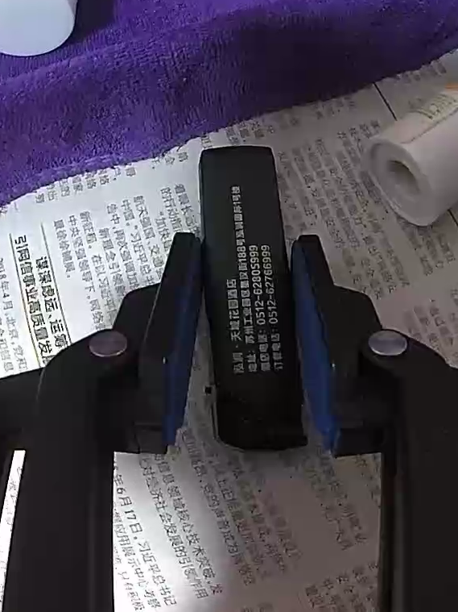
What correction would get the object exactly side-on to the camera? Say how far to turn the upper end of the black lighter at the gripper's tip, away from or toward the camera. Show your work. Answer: Ends: upper <234, 145>; lower <263, 452>
Axis, lower to upper (right, down, forward): x=-0.08, y=-0.99, z=0.14
Result: Turn it toward the camera by 10 degrees.
